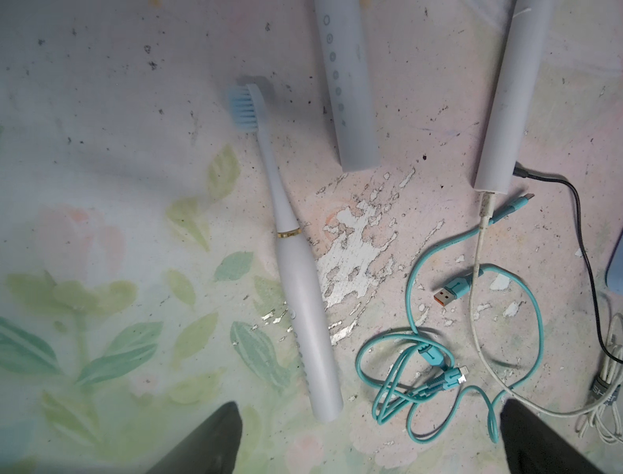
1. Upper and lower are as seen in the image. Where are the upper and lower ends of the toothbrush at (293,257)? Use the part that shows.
(249,84) and (334,419)
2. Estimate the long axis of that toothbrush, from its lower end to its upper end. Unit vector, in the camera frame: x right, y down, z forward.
x=-0.23, y=-0.96, z=-0.17
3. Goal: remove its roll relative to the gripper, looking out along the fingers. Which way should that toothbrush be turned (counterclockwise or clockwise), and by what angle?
turn it CW by 10 deg
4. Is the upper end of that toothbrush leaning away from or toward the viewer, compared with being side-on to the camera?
toward
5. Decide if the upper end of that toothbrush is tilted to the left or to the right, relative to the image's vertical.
left
